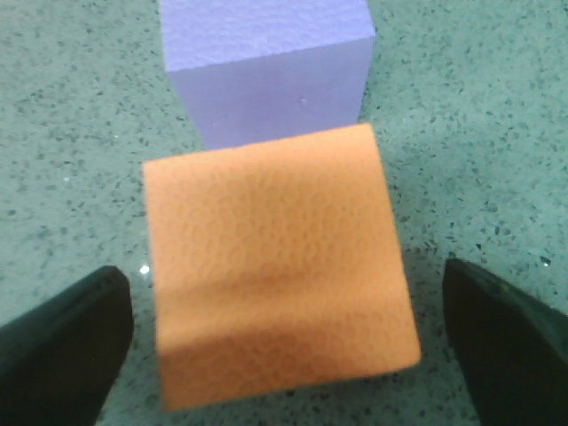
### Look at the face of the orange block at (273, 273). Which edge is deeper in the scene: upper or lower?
Upper

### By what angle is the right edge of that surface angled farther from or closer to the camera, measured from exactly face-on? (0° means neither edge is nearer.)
7° closer

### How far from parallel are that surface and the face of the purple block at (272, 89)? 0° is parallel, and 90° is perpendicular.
89°

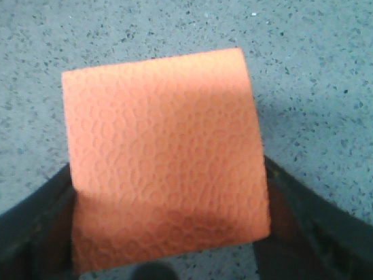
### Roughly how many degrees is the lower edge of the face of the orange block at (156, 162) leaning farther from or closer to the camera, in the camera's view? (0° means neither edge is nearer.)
0°

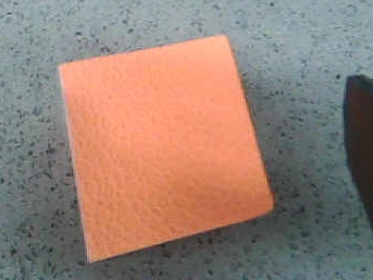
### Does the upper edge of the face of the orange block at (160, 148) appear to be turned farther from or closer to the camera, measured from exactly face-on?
Farther

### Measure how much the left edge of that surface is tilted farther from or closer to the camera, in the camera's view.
5° closer

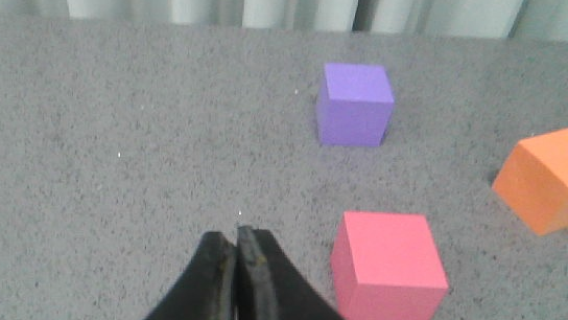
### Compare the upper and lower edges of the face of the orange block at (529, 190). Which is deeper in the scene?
Lower

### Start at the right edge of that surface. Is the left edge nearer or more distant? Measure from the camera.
More distant

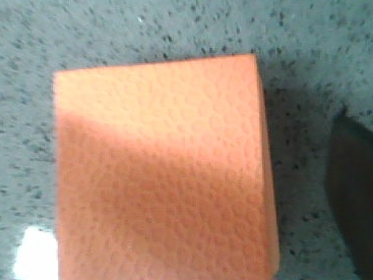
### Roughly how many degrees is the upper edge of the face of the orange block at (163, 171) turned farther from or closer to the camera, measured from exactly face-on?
0°

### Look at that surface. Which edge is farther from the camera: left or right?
Left

